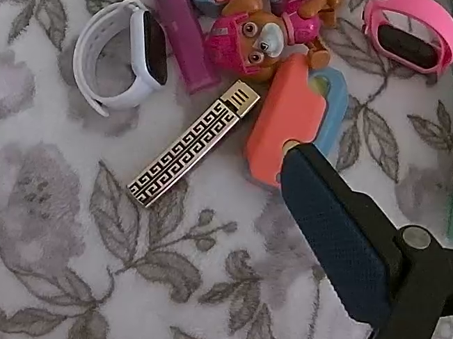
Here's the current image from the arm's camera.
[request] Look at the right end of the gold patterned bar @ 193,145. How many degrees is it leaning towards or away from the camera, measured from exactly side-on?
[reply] 8 deg away
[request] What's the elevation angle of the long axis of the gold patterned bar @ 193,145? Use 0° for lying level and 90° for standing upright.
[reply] 0 deg
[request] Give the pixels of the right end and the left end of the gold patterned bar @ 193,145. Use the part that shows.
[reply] 250,86 and 133,200
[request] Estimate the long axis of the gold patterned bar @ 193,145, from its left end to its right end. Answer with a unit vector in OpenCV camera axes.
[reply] (0.70, -0.70, 0.14)
